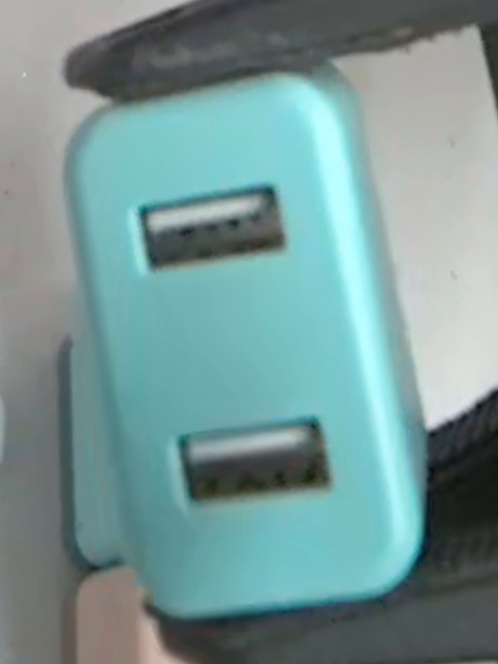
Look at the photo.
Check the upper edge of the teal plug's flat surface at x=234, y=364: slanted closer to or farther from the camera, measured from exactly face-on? closer
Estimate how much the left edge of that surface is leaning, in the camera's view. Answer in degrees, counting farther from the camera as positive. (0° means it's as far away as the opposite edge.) 4
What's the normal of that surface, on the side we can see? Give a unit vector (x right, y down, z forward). [-0.05, 0.21, -0.98]
